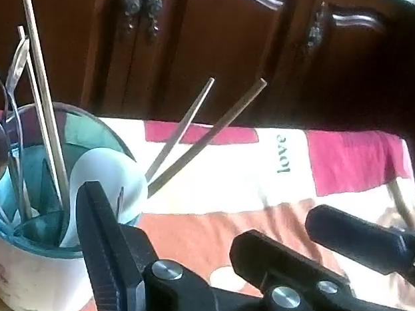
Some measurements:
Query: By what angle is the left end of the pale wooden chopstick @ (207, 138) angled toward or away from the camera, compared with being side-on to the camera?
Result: away by 7 degrees
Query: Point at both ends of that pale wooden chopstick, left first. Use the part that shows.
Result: (146, 193) and (264, 80)
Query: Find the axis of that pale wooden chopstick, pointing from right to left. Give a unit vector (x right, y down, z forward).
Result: x=-0.74, y=0.66, z=0.14
